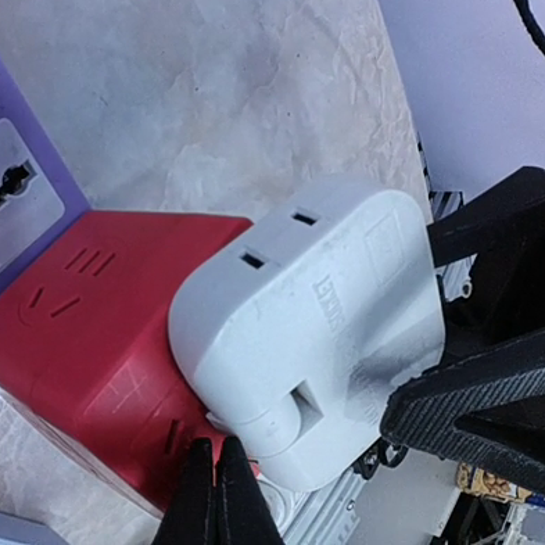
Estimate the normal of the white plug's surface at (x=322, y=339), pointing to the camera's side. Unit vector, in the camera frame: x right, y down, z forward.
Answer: (0.55, 0.33, -0.77)
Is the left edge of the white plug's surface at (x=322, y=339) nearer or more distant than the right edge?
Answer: Nearer.
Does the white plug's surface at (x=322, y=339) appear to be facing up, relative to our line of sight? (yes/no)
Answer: No.
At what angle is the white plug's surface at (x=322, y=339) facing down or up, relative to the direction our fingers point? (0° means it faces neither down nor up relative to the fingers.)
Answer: Up by 10°.
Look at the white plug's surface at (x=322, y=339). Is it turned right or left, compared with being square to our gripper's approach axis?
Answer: Right.
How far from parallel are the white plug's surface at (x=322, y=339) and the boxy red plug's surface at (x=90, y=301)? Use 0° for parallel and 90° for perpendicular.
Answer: 86°.
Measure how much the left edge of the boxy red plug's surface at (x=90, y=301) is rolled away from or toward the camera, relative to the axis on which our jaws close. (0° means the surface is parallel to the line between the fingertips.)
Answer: Away by 22°.
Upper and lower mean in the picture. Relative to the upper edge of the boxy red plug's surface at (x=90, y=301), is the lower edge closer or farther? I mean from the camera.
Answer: Closer.
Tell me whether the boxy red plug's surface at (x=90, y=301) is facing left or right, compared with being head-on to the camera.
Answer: Left.
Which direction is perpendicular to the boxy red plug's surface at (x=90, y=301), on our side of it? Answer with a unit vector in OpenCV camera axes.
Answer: (-0.32, -0.72, -0.62)
